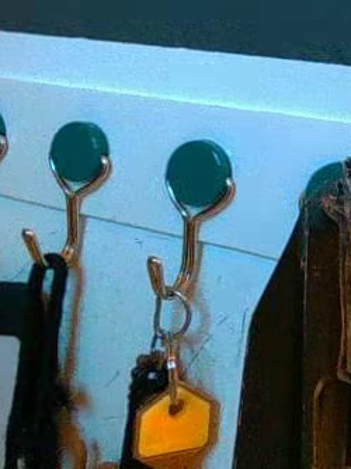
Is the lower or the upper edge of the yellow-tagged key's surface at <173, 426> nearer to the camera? upper
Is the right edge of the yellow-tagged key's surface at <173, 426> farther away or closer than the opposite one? farther away
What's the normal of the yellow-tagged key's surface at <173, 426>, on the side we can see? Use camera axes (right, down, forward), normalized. [0.18, 0.14, -0.97]
